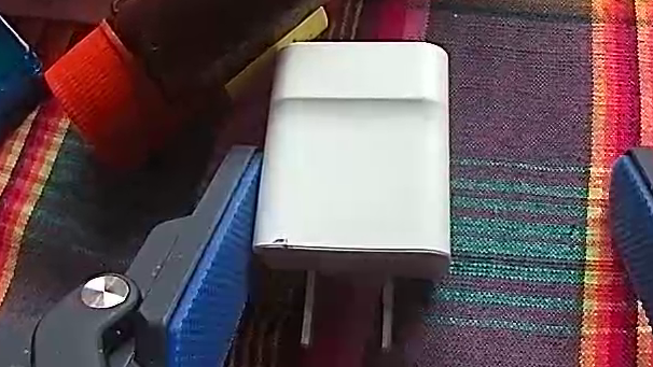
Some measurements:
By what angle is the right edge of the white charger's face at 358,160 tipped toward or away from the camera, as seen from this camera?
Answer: toward by 7°
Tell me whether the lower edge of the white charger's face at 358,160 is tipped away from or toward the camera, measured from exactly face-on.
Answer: toward
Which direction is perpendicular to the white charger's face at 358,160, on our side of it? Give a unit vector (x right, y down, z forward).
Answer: x=-0.15, y=-0.33, z=-0.93
